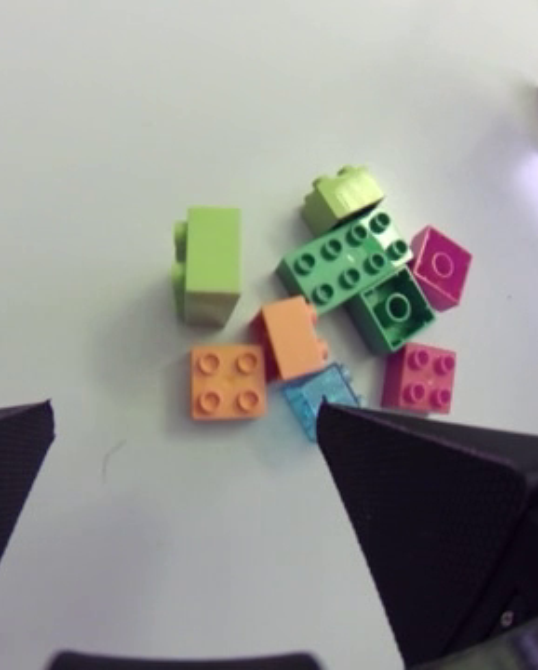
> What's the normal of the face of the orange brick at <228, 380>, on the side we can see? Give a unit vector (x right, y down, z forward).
(0.16, -0.17, -0.97)
